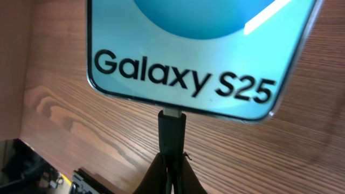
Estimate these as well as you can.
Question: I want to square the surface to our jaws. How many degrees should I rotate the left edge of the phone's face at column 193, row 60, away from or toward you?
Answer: turn it 6 deg toward me

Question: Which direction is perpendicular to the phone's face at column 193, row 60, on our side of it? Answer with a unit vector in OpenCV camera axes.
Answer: (-0.10, 0.27, -0.96)

